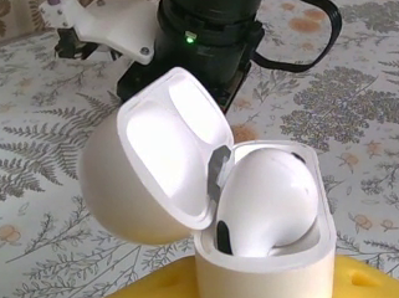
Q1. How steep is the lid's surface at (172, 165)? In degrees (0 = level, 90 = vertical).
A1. 50 degrees

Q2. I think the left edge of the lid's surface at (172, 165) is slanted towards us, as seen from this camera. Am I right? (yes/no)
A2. yes

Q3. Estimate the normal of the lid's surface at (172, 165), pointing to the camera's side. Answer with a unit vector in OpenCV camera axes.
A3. [0.78, -0.47, -0.41]

